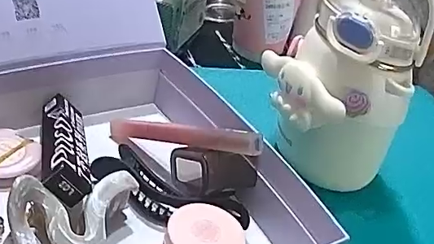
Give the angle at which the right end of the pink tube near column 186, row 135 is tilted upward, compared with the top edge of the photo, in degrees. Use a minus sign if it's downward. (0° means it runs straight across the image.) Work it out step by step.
Ends: right column 262, row 145; left column 110, row 126
Result: -7
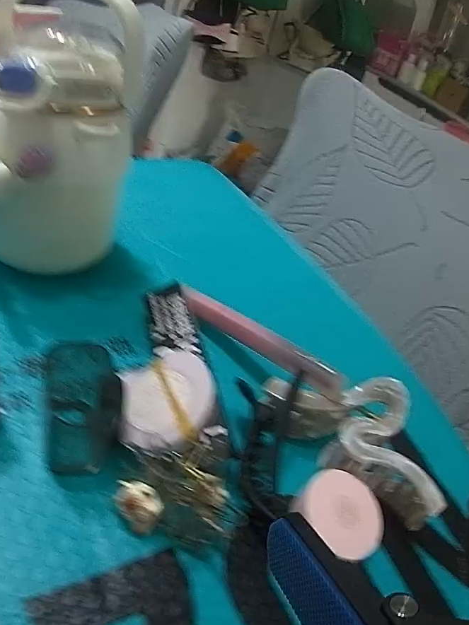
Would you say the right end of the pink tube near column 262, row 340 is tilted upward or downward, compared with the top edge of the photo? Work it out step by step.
Ends: right column 342, row 390; left column 180, row 294
Result: down
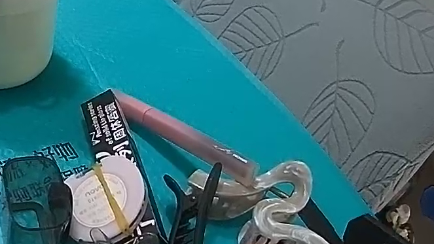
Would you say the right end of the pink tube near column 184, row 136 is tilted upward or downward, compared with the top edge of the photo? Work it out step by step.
Ends: right column 256, row 176; left column 111, row 98
Result: down
